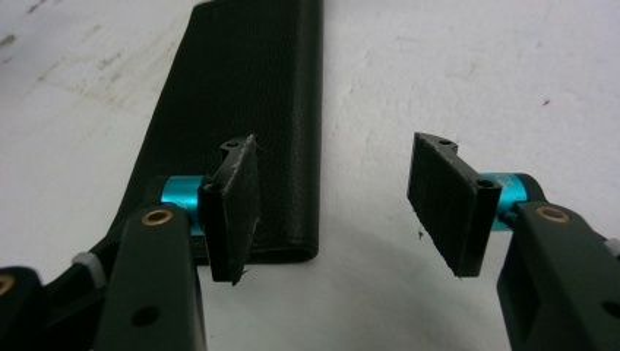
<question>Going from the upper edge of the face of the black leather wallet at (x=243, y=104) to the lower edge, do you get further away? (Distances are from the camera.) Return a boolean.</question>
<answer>false</answer>
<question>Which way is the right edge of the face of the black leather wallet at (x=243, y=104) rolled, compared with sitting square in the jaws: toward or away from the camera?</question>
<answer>toward</answer>
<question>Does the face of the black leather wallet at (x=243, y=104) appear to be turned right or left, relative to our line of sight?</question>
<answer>left</answer>
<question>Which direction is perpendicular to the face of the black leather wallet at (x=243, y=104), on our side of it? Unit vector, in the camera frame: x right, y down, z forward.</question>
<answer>(-0.28, -0.51, -0.82)</answer>
